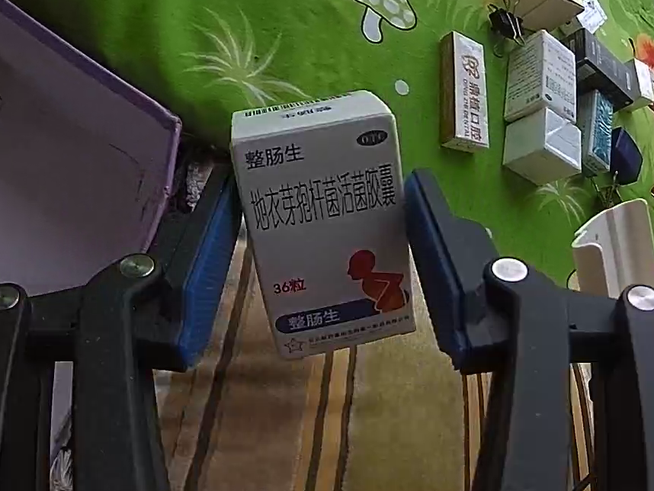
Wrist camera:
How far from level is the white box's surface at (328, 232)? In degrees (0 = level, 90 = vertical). 31 degrees
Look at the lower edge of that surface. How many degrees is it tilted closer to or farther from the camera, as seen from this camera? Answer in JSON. {"direction": "farther", "degrees": 21}
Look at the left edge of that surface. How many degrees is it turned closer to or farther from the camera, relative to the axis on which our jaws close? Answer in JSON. {"direction": "closer", "degrees": 9}
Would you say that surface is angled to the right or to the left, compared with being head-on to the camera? right
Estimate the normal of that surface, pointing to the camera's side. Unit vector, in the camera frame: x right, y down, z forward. (0.18, 0.39, -0.91)
